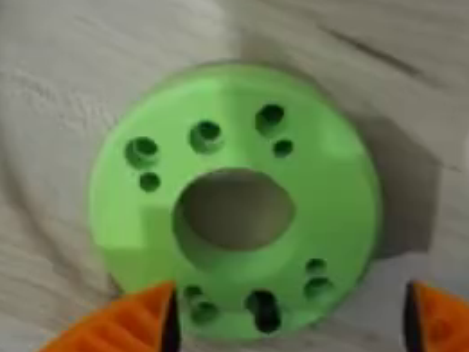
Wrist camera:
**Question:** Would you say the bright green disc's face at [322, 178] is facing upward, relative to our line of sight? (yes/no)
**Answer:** no

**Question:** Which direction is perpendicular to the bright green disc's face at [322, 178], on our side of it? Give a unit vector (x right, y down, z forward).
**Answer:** [-0.06, 0.38, -0.92]

